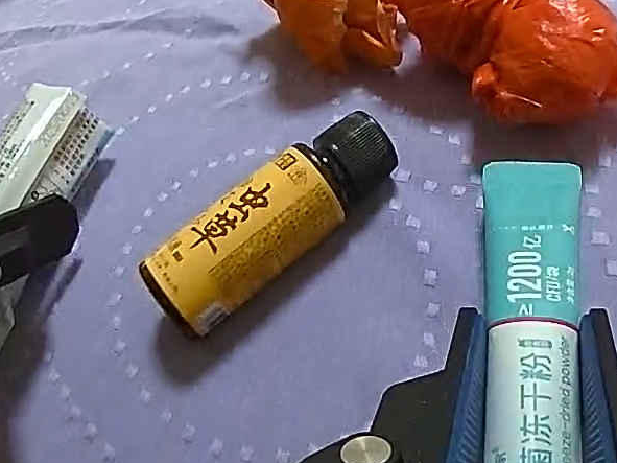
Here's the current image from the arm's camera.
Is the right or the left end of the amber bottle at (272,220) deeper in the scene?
right
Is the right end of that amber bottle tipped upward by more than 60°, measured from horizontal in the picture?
no
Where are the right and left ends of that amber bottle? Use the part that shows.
(388,135) and (160,307)
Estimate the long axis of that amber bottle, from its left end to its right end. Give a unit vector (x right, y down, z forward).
x=0.78, y=-0.59, z=0.20
